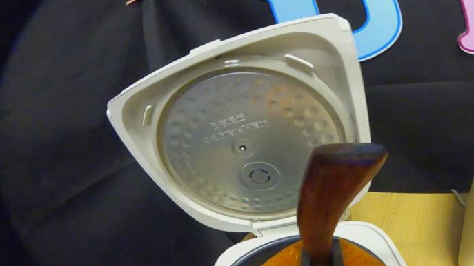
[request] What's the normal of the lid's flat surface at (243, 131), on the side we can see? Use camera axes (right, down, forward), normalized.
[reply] [-0.19, 0.47, -0.86]
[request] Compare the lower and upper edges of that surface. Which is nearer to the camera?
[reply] upper
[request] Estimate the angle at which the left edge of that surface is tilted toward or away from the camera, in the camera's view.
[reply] away by 11°
